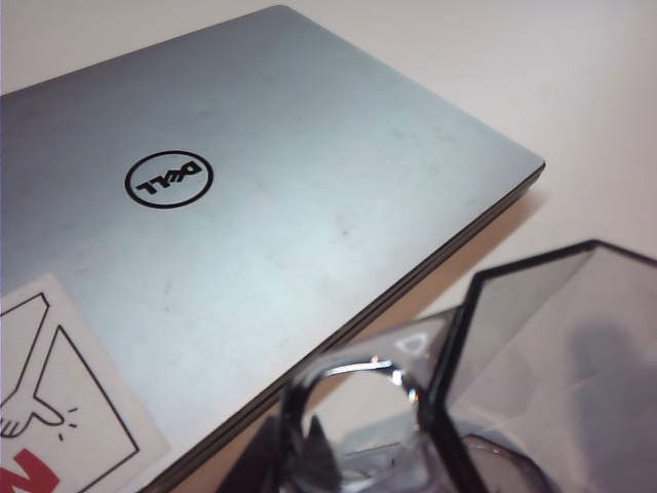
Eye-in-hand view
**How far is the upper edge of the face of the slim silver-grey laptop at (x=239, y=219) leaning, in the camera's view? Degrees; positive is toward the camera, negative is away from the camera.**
-42

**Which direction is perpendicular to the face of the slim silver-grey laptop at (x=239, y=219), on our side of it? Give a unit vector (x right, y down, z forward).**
(0.06, -0.63, -0.78)

